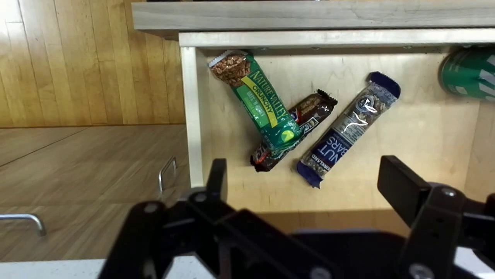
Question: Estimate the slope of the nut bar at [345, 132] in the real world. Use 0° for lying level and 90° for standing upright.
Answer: 5°

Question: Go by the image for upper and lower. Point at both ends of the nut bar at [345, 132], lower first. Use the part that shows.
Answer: [304, 179] and [391, 79]

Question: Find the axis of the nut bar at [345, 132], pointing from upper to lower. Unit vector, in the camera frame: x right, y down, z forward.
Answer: x=-0.64, y=0.77, z=0.07

